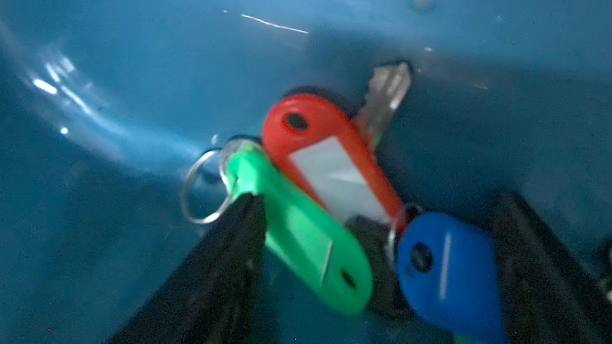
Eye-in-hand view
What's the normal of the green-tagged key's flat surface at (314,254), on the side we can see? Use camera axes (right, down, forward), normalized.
x=-0.29, y=0.46, z=-0.84
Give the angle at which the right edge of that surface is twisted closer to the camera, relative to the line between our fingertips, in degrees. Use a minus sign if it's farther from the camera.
7
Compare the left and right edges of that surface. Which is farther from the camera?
left
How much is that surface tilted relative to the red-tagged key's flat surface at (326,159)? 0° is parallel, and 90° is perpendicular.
12 degrees
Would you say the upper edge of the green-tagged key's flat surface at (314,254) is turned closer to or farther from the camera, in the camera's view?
closer
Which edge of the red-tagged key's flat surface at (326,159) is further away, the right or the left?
left
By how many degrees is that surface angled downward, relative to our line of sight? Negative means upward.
39
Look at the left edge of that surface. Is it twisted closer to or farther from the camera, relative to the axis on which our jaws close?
farther
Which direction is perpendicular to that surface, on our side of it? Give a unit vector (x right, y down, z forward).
x=-0.35, y=0.62, z=-0.70
